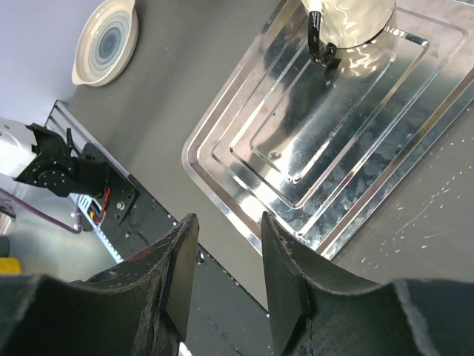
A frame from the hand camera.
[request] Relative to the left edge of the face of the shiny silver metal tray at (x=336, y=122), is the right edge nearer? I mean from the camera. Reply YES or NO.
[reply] YES
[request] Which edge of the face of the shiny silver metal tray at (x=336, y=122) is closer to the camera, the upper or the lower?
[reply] The lower edge.
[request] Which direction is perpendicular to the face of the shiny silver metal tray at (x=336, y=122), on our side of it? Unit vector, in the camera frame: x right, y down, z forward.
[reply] (-0.53, -0.17, -0.83)
